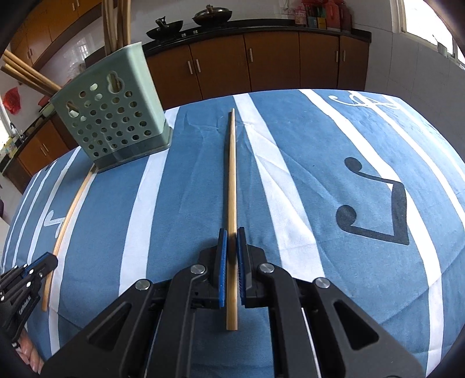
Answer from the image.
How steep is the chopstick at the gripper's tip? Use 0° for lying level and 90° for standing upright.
1°

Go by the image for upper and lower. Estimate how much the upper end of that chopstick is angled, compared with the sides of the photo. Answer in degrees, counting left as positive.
0

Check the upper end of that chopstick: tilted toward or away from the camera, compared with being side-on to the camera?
Away from the camera

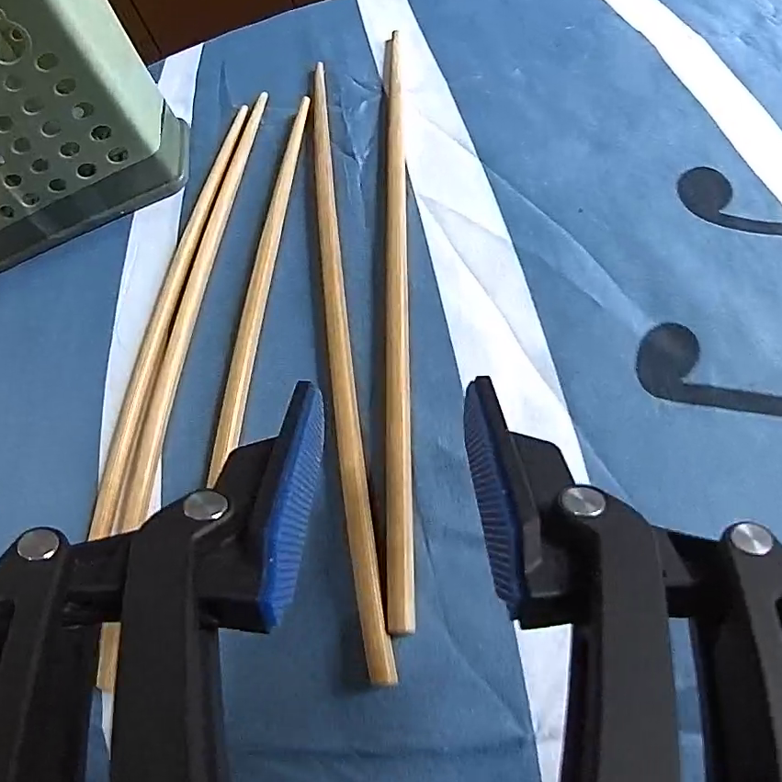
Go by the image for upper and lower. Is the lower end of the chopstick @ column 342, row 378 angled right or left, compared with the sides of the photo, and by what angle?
6° right

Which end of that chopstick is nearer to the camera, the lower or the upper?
The lower end

